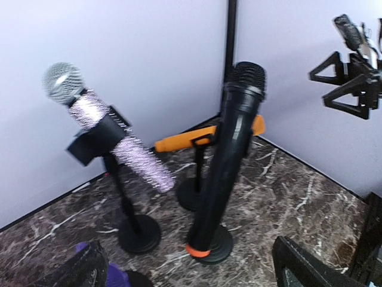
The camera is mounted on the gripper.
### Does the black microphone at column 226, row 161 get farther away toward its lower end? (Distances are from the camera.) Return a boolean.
true

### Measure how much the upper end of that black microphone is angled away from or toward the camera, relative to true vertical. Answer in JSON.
{"direction": "away", "degrees": 31}

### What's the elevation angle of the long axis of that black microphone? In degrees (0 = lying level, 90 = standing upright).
58°

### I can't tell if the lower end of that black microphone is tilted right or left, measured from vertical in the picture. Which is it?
left

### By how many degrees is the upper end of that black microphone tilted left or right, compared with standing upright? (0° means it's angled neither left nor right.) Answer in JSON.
{"direction": "right", "degrees": 9}

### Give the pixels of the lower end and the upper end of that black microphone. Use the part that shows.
column 193, row 257 and column 251, row 62

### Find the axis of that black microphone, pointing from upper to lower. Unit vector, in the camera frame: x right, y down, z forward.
x=-0.25, y=0.96, z=0.15

